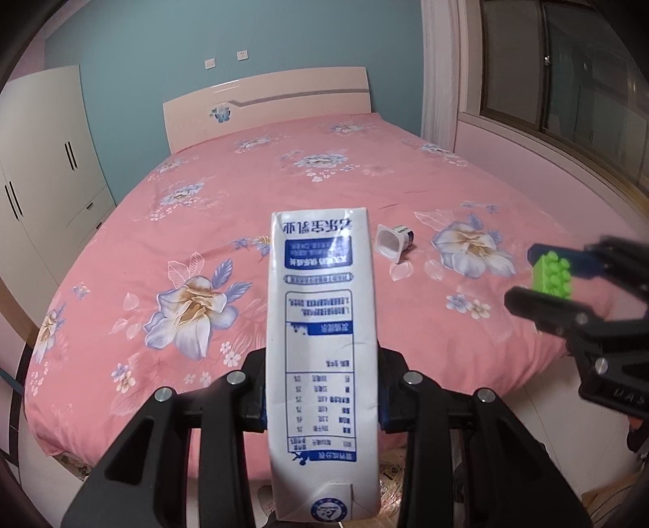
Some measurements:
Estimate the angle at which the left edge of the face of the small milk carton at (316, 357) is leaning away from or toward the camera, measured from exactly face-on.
6° away from the camera.
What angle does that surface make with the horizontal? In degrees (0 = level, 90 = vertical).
25°.
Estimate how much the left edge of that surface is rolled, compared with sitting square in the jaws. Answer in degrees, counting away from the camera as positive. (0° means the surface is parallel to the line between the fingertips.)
4
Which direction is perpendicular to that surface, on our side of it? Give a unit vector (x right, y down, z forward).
(-0.07, -0.39, -0.92)
